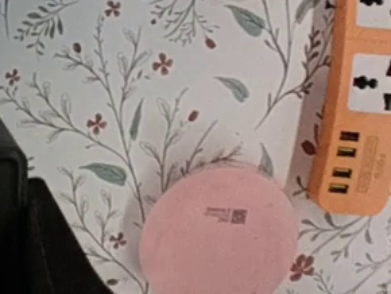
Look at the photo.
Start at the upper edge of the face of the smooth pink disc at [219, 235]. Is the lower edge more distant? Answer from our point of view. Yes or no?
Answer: yes
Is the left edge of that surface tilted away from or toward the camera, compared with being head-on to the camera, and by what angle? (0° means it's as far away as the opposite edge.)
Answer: 0 degrees
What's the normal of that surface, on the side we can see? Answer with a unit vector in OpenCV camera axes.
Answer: [-0.05, 0.11, -0.99]
